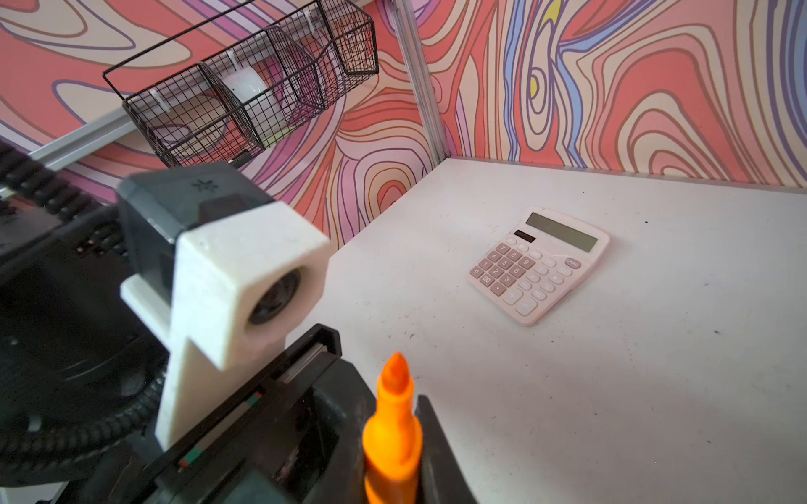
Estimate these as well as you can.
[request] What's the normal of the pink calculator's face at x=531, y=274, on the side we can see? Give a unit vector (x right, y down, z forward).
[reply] [-0.45, -0.64, -0.62]
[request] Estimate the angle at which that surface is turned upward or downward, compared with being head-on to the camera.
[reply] up by 37 deg
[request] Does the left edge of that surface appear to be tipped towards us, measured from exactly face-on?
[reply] no
